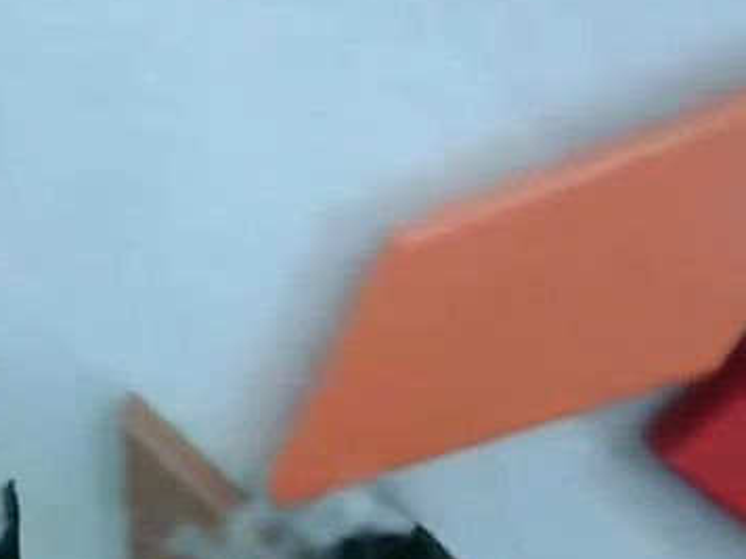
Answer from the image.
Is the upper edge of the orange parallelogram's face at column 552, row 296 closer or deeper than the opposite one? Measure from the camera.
closer
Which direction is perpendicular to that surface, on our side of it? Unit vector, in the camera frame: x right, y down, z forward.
(0.04, 0.20, -0.98)
